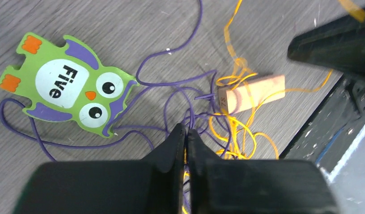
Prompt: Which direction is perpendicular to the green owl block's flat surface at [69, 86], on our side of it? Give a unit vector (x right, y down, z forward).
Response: x=0.38, y=0.18, z=-0.91

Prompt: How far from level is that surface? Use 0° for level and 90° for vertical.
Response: 0 degrees

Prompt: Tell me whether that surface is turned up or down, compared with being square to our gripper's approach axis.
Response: Up

